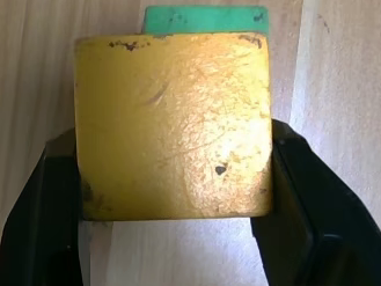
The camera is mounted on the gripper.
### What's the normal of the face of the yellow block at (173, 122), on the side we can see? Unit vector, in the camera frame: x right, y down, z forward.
(0.12, 0.04, -0.99)

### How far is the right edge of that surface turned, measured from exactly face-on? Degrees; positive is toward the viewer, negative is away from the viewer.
-5

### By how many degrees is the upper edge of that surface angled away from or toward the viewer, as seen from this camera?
0°

